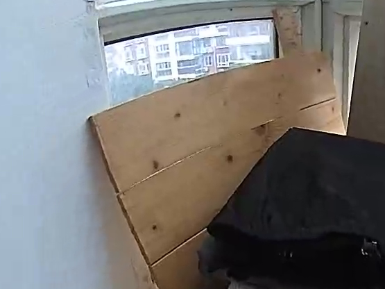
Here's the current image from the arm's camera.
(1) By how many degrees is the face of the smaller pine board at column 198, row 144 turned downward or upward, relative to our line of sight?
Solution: 11° upward
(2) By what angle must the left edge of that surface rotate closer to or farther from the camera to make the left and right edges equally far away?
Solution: turn it 39° farther from the camera
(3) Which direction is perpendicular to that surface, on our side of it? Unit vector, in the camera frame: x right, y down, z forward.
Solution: (0.61, -0.16, -0.78)
